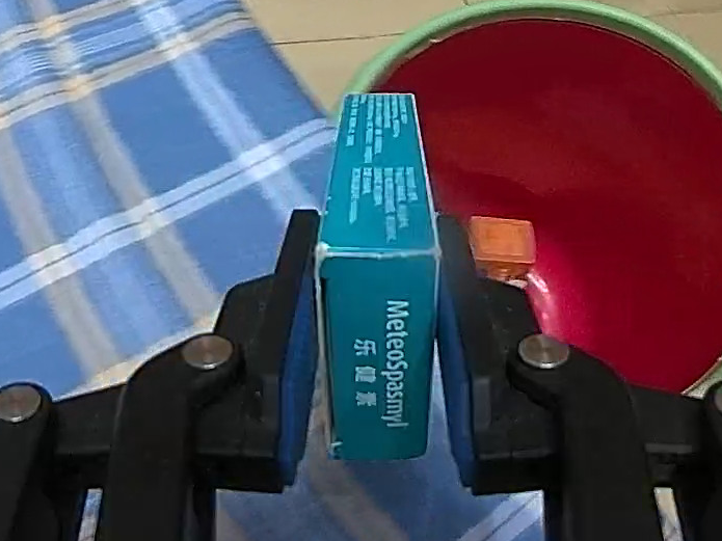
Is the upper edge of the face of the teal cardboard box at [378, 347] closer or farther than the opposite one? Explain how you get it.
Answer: Normal (right, down, forward): [0.01, 0.46, -0.89]
Result: Closer
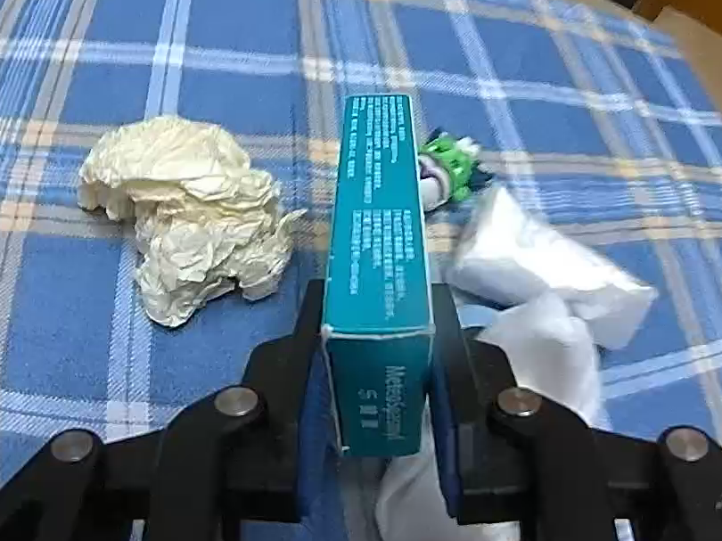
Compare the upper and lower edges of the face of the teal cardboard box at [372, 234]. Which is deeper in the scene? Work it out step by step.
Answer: Normal (right, down, forward): [-0.06, -0.63, -0.77]
Result: The upper edge
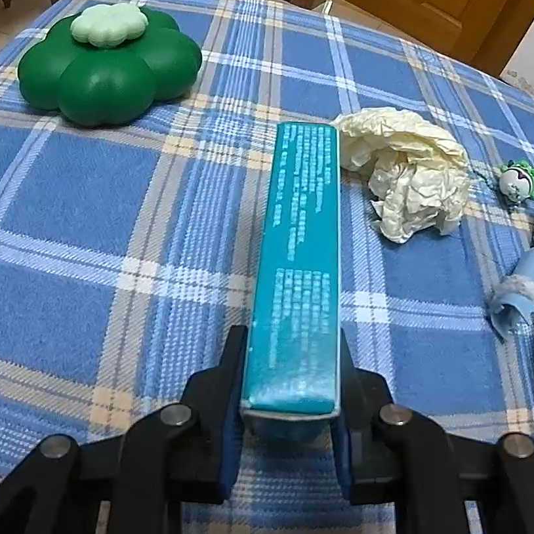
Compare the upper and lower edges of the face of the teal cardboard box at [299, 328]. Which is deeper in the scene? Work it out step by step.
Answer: Normal (right, down, forward): [-0.06, -0.43, -0.90]
Result: The upper edge
